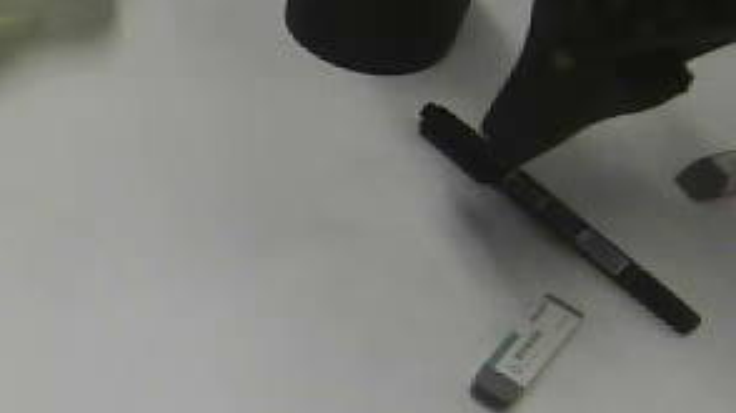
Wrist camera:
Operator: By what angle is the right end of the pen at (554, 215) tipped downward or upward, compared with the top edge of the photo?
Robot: downward by 38 degrees
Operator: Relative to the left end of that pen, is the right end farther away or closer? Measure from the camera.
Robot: closer
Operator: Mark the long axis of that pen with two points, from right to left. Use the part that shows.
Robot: (697, 326) and (420, 112)
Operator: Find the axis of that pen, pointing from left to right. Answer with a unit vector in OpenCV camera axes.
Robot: (0.68, 0.61, -0.41)
